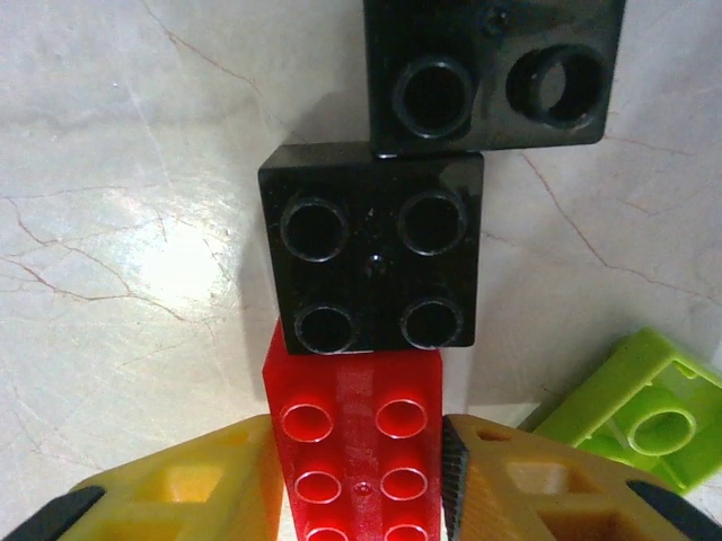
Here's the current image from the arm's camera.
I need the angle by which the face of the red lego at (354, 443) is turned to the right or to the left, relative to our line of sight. 3 deg left
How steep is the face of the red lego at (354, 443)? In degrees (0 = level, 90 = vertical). 2 deg
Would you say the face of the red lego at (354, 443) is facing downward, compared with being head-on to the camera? yes
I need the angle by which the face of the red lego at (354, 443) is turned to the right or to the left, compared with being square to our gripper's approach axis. 1 deg left
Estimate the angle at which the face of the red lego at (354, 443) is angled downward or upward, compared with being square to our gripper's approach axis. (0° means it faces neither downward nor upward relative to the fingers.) 2 deg up
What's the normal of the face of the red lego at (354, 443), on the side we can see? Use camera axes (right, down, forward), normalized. (-0.02, 0.40, -0.91)
